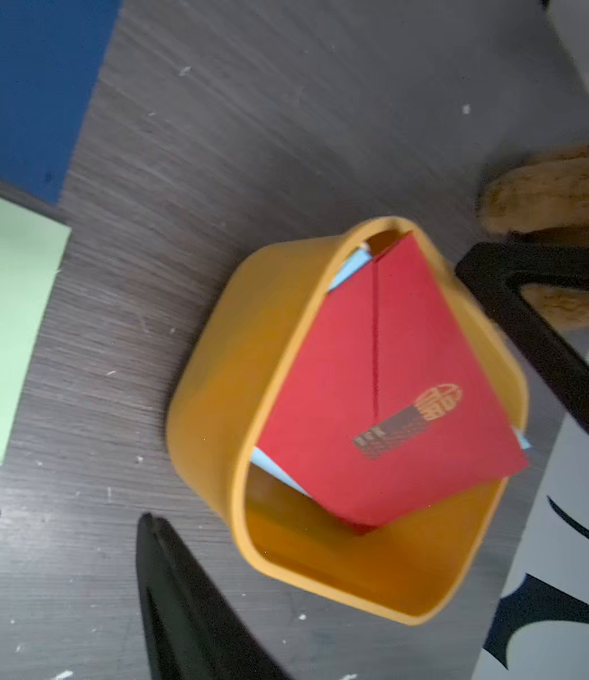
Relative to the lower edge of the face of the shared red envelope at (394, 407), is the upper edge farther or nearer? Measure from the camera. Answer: Nearer
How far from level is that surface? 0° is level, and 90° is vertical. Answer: 25°
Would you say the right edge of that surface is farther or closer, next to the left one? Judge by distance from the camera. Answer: Farther
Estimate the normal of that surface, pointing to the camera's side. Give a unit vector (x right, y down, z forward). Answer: x=0.55, y=0.50, z=-0.67
